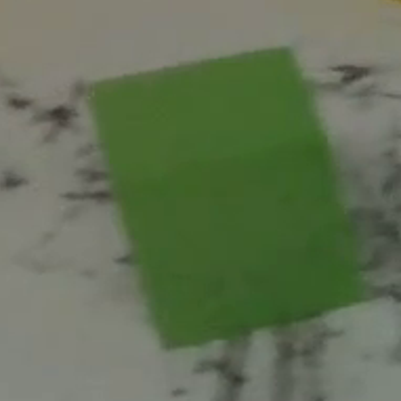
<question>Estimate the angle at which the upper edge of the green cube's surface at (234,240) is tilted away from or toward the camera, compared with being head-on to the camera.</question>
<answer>28 degrees toward.</answer>
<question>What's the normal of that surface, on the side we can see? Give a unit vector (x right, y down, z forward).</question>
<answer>(0.09, 0.45, -0.89)</answer>
